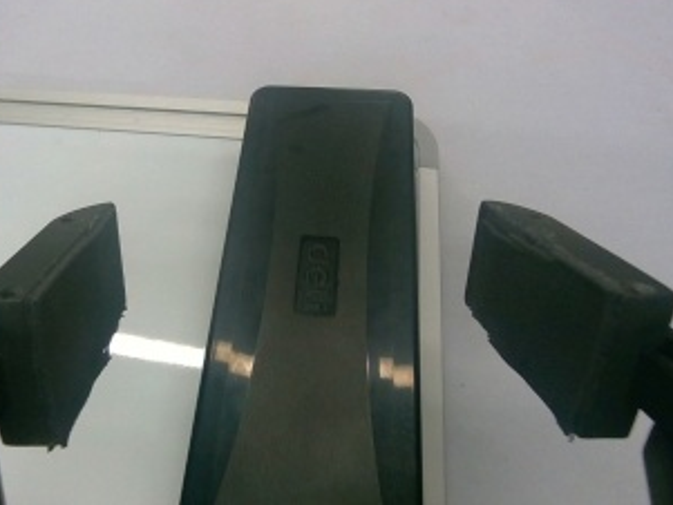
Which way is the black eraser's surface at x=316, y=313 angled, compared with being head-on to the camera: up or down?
Up
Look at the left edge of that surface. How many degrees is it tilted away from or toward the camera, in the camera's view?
Toward the camera by 2 deg
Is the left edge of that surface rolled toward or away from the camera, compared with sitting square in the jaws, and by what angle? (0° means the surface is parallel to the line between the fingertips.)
Away from the camera by 4 deg
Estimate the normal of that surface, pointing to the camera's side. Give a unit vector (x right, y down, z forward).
(0.07, -0.44, -0.89)
